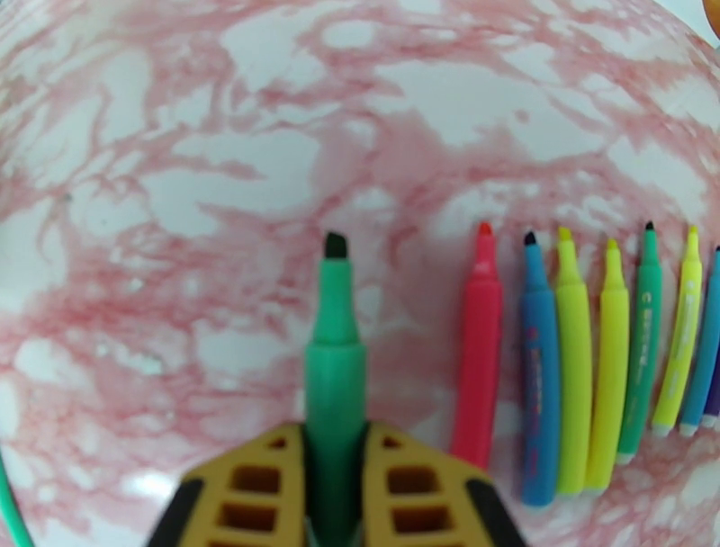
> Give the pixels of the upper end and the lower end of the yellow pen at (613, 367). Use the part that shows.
(611, 238) and (592, 492)
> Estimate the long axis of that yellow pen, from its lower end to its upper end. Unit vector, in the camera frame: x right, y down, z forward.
[0.10, -0.97, 0.22]
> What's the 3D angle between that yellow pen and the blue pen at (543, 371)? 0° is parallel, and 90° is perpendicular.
8 deg
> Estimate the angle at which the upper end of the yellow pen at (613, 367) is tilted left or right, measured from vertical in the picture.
Right by 4 deg
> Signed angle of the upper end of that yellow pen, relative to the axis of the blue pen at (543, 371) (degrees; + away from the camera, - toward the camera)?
6
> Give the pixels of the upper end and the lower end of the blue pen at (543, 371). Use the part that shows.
(529, 232) and (536, 506)
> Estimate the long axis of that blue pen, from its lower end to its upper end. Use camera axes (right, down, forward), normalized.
[-0.05, -0.98, 0.20]
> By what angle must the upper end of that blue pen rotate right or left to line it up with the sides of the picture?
Turn it right by 1 deg
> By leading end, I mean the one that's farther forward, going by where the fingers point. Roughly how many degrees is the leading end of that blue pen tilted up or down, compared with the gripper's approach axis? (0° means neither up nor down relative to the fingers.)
Up by 49 deg
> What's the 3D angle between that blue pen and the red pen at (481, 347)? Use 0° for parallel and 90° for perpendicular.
6 deg
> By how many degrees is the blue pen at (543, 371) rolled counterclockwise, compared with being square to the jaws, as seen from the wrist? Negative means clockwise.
2
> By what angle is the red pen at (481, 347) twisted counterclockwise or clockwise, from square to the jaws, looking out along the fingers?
Clockwise by 6 deg
